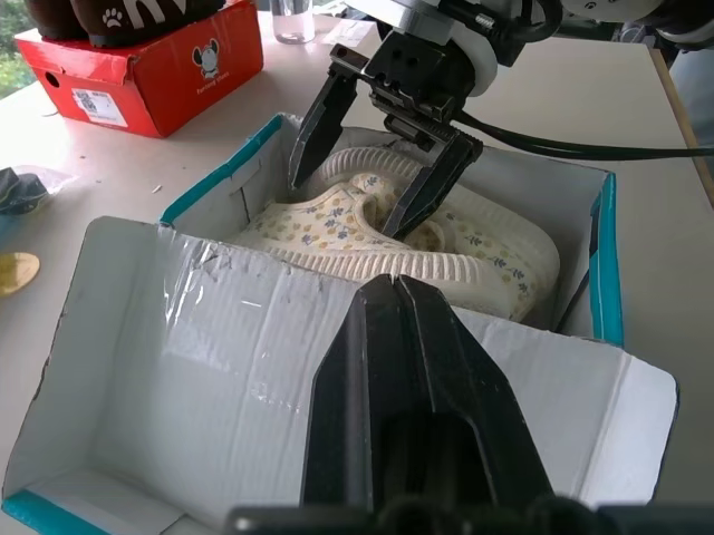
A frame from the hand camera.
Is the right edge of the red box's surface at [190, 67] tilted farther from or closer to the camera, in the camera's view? farther from the camera
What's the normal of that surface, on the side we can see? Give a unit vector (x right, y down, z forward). [0.90, 0.29, -0.32]
